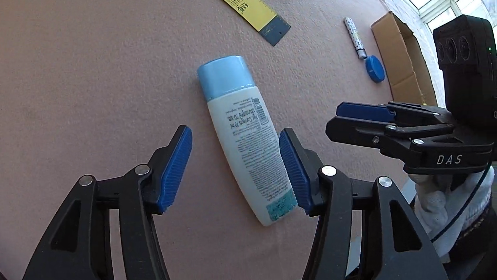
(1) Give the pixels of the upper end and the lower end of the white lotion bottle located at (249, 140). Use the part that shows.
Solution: (220, 57) and (279, 222)
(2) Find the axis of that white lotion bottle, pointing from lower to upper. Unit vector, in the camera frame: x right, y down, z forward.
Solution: (-0.33, -0.94, -0.10)
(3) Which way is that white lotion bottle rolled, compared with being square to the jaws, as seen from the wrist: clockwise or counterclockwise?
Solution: CCW.
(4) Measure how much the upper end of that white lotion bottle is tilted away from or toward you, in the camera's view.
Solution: 7° toward.
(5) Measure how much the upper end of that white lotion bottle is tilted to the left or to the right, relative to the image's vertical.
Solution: 20° left.
